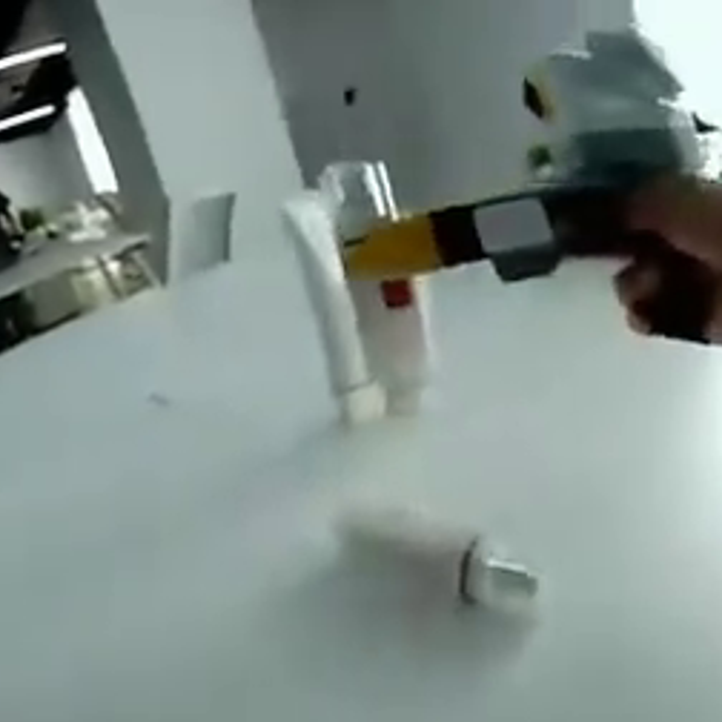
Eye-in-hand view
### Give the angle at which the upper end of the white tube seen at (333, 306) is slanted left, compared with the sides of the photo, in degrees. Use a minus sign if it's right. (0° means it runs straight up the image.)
15

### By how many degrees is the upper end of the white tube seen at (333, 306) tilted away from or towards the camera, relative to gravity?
away by 2 degrees

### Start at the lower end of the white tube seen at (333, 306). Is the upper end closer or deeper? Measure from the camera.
closer

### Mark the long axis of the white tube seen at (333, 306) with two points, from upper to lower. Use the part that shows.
(299, 192) and (361, 422)

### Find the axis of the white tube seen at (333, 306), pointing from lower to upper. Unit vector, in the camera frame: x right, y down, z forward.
[-0.18, -0.93, -0.33]

